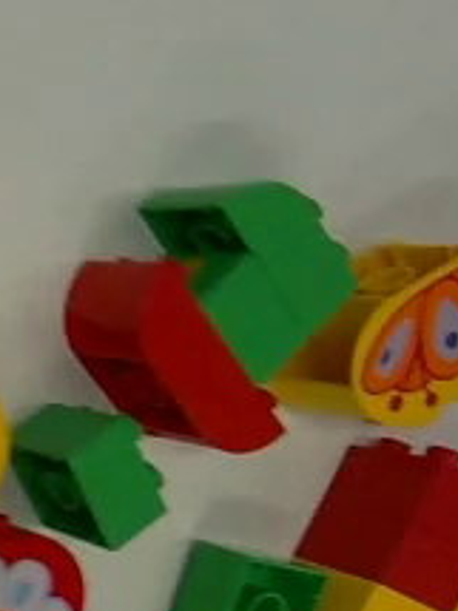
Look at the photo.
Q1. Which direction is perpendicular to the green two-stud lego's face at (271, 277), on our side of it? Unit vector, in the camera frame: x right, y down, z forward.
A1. (0.66, 0.05, -0.75)

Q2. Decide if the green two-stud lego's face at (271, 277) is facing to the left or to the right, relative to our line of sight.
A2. right

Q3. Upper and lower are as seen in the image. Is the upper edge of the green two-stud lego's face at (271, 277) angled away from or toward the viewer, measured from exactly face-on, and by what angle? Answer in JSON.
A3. {"direction": "toward", "degrees": 3}

